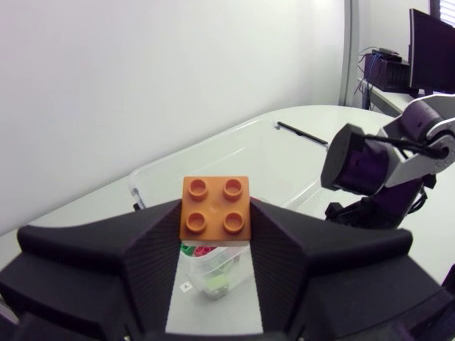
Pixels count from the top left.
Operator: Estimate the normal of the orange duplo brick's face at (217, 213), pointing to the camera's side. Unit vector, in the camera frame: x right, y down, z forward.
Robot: [0.04, -0.38, -0.92]
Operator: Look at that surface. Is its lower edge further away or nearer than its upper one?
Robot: nearer
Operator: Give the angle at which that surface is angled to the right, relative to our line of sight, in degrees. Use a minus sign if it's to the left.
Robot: 0
